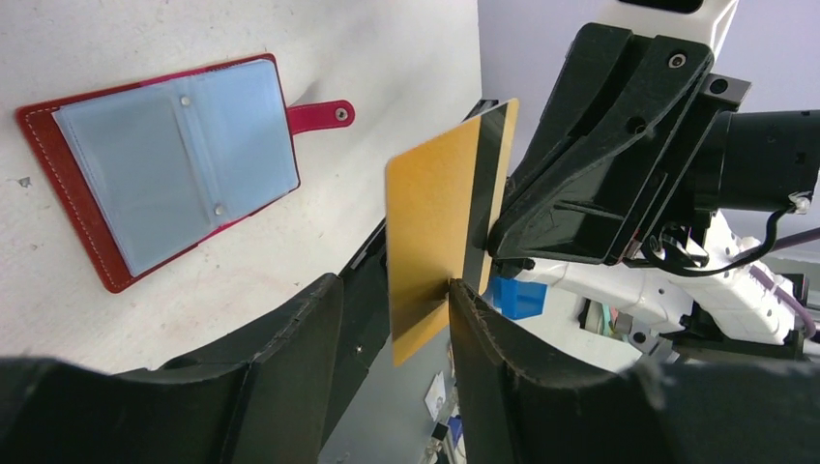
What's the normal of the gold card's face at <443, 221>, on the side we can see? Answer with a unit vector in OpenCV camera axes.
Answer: [0.69, 0.44, -0.58]
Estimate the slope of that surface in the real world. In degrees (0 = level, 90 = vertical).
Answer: 19°
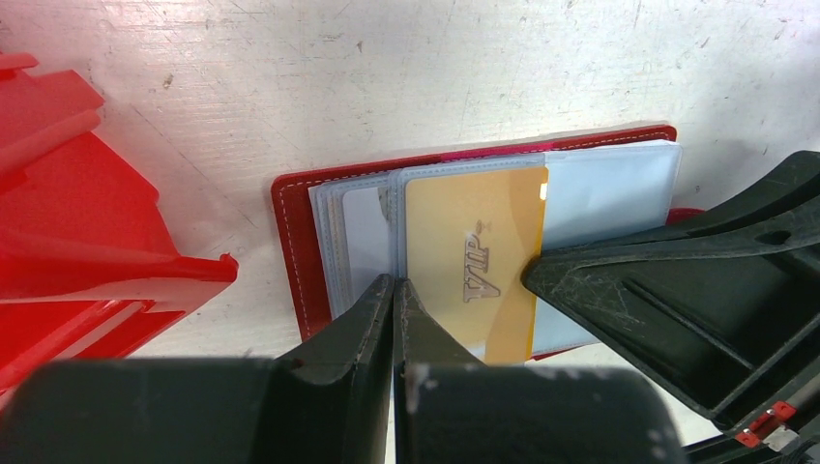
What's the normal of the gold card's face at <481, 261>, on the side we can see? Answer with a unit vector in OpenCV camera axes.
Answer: [0.27, 0.38, -0.89]
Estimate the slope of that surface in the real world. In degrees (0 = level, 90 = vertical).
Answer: 3°
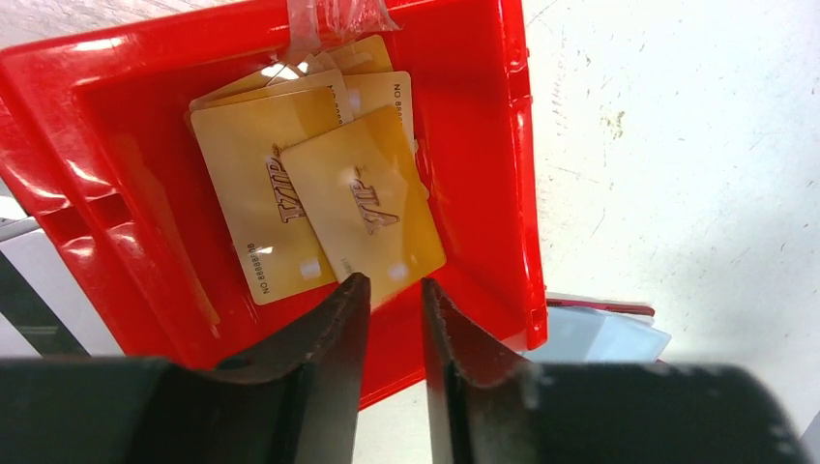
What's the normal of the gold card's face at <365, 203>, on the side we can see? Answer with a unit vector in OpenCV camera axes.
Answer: [0.42, 0.30, -0.86]
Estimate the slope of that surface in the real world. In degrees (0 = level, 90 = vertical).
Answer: 2°
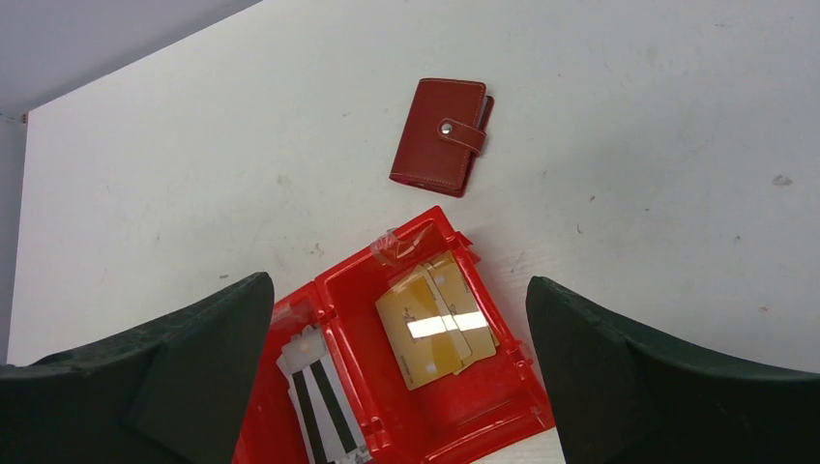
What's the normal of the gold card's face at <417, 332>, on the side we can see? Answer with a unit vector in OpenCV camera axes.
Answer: [-0.30, -0.23, -0.93]
